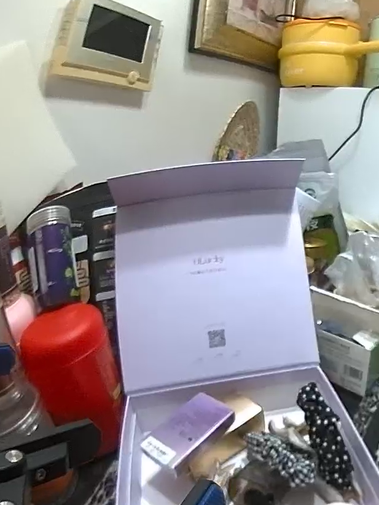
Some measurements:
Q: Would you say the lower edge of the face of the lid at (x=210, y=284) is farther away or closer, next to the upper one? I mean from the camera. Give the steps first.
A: Normal (right, down, forward): (-0.08, -0.34, -0.94)
Result: Closer
